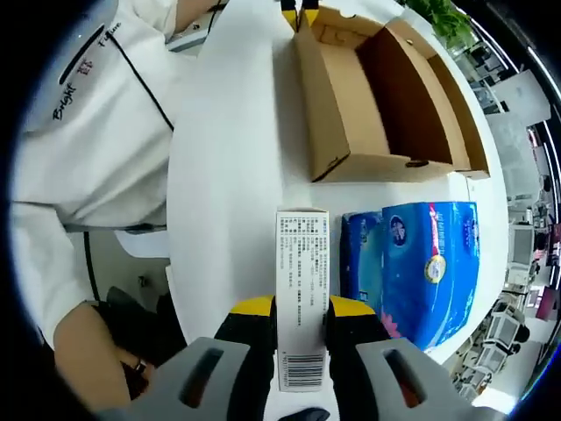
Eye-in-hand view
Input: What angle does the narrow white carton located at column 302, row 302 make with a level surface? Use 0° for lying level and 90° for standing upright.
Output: 3°
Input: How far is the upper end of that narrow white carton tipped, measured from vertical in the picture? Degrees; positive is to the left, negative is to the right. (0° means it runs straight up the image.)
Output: -1
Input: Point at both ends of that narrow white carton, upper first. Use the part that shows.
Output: column 303, row 209 and column 300, row 392
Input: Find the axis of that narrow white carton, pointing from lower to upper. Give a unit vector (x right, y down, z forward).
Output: (0.02, -0.99, 0.15)
